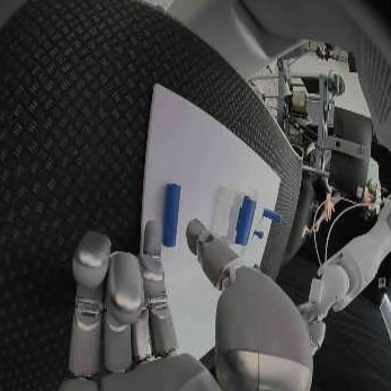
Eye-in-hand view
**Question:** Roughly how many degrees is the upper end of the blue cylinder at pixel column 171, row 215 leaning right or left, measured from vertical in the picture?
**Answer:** right by 5 degrees

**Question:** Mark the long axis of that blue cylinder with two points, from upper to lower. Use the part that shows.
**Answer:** column 174, row 183 and column 168, row 246

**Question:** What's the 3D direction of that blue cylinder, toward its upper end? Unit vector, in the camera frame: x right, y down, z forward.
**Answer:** (0.15, -0.99, -0.06)

